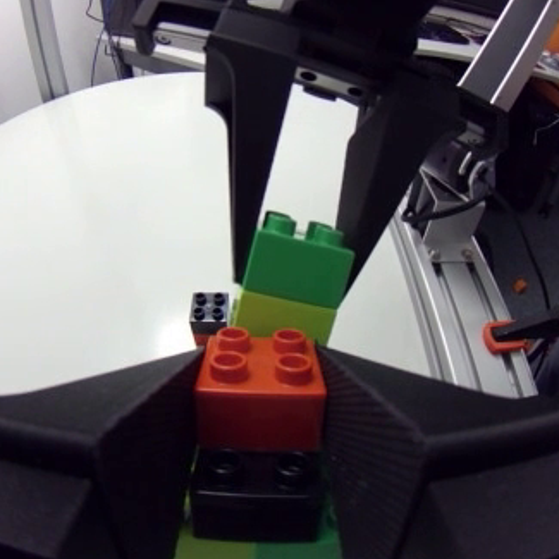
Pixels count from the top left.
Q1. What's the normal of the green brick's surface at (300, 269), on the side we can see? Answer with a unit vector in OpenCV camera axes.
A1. [0.08, 0.26, -0.96]

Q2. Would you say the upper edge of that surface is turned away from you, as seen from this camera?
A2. No.

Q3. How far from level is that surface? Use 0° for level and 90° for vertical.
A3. 55°.

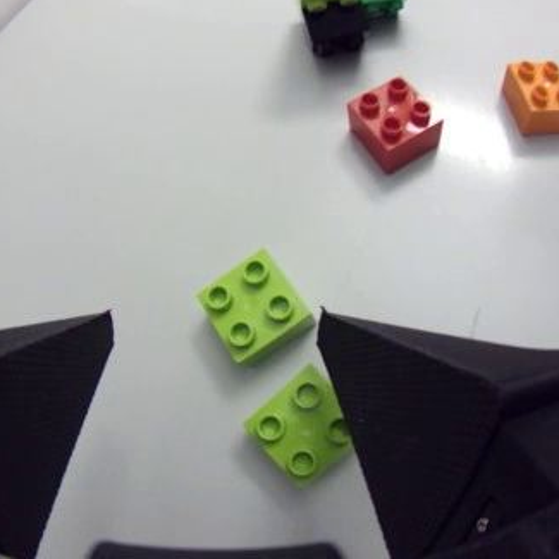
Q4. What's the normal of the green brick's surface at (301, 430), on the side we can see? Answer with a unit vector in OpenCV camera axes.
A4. [-0.17, -0.31, -0.94]

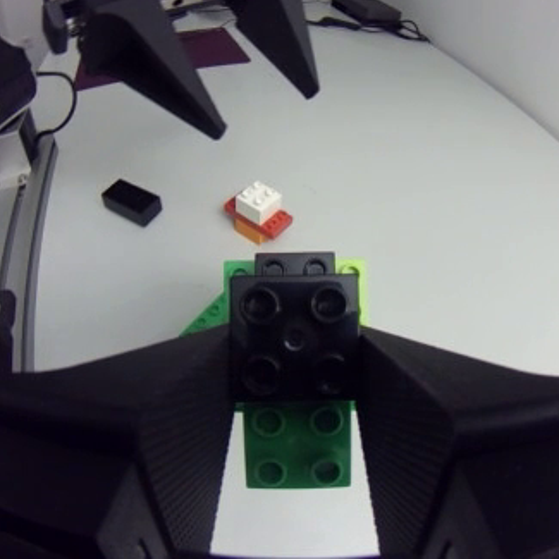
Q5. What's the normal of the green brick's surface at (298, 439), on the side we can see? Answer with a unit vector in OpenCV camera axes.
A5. [-0.02, 0.05, -1.00]

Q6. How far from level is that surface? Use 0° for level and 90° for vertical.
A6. 39°.

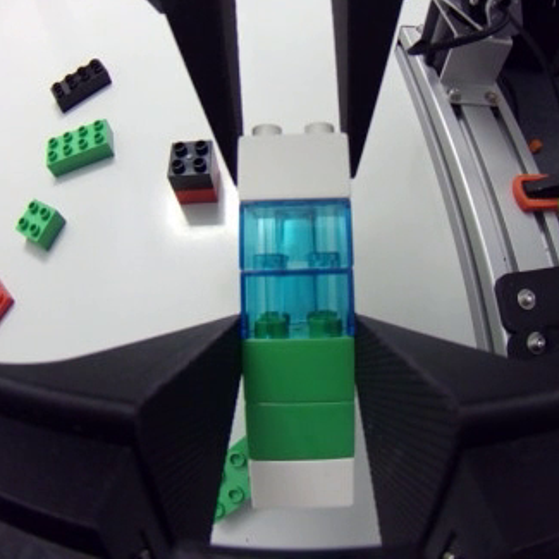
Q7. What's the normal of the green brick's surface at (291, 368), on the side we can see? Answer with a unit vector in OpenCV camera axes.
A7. [-0.06, -0.02, -1.00]

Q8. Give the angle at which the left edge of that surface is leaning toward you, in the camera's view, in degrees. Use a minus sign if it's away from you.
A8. -2

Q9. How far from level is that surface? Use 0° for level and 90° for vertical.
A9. 18°.

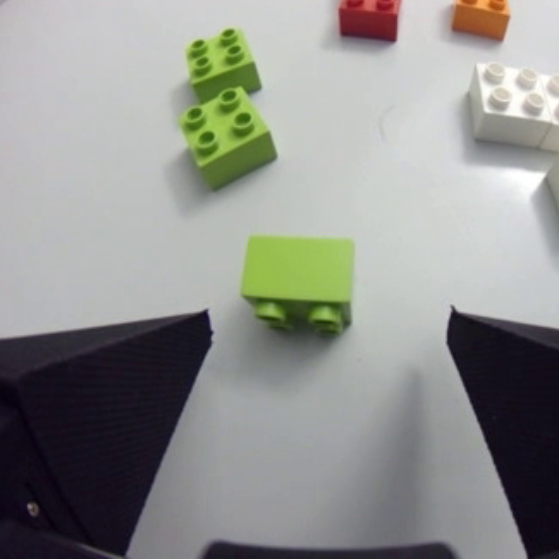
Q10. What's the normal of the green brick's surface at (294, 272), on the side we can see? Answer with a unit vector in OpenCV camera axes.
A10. [-0.21, -0.30, -0.93]

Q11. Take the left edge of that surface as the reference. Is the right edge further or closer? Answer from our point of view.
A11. Closer.

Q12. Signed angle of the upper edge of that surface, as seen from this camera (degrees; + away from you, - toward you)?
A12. 19

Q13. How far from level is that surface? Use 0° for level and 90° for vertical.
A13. 1°.

